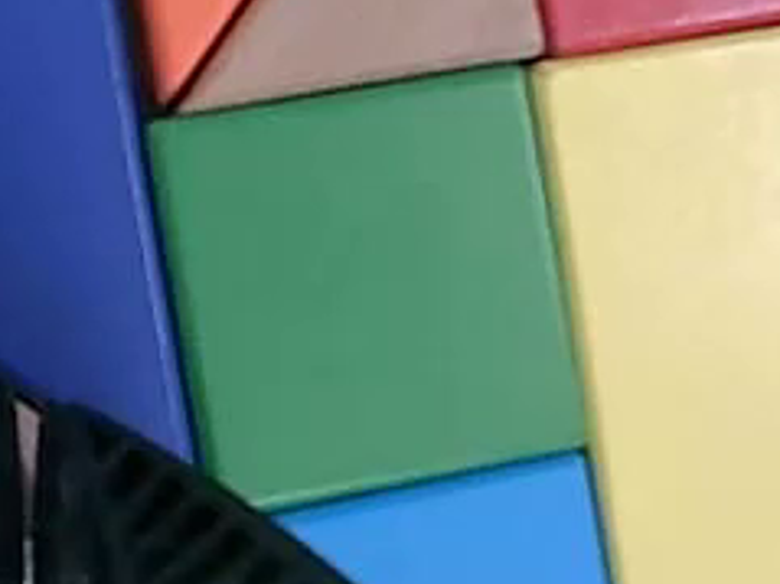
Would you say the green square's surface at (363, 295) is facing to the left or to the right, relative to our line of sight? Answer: right
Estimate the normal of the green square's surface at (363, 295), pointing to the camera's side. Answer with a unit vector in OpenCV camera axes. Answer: (0.27, -0.02, -0.96)
